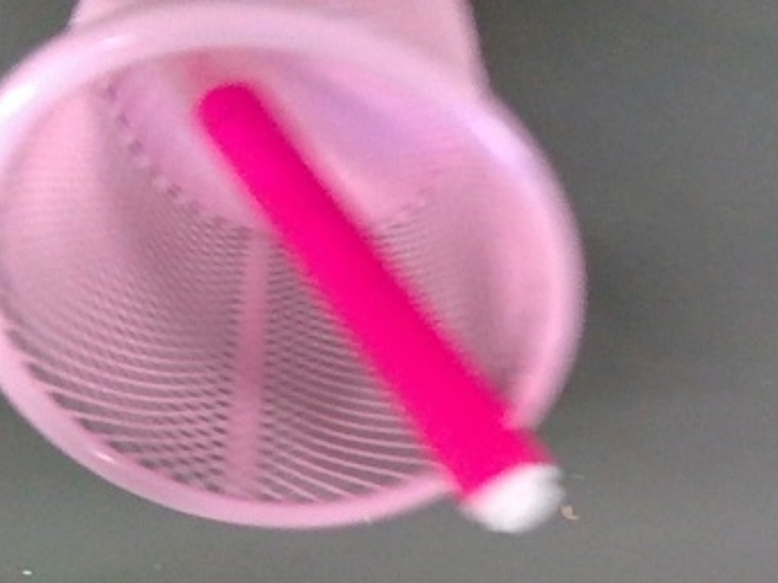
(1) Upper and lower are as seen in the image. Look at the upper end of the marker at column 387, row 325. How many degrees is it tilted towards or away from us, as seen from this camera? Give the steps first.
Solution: Ends: upper column 212, row 90; lower column 536, row 525
Axis, lower to upper (right, down, forward): (-0.46, -0.60, 0.65)
Result: away from us by 43 degrees
